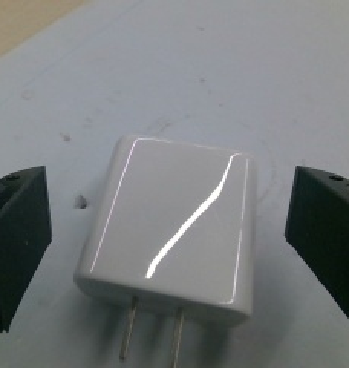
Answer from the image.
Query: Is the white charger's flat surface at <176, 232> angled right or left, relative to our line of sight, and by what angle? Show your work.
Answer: Normal (right, down, forward): (0.09, -0.51, -0.86)
Result: Right by 6 deg
